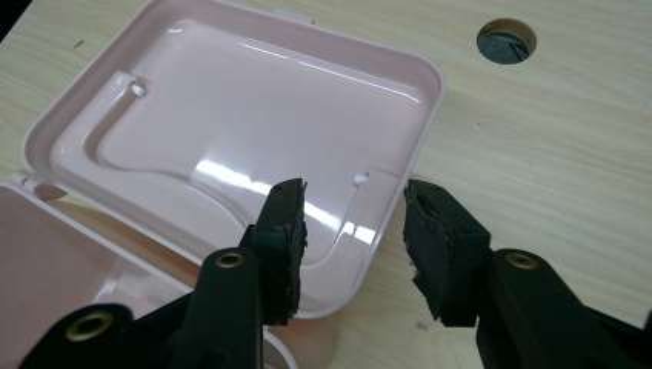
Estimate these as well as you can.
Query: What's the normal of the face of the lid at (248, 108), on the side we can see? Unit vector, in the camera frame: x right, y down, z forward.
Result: (-0.10, -0.35, -0.93)
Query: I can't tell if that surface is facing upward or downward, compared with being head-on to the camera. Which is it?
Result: up
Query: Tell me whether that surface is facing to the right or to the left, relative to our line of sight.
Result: left
